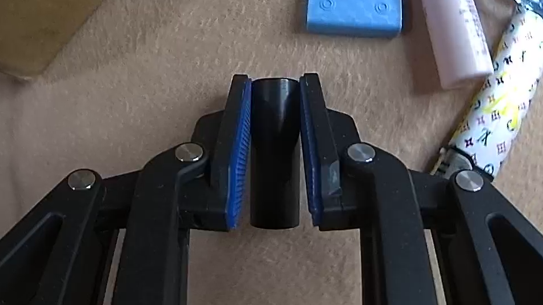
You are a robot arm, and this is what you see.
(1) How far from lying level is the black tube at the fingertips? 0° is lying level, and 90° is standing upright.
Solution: 7°
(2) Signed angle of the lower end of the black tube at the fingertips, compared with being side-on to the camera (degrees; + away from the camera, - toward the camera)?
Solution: 8
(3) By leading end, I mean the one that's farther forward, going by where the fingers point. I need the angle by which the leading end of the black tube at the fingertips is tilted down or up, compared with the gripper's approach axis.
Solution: up by 56°
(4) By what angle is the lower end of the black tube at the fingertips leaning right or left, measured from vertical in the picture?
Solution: left by 1°
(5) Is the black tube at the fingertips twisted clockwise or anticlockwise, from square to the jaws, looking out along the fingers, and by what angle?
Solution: clockwise by 1°
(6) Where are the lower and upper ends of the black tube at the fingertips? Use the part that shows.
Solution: (272,229) and (276,78)
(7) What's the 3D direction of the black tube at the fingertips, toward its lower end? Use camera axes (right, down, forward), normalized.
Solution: (-0.02, 0.99, 0.12)
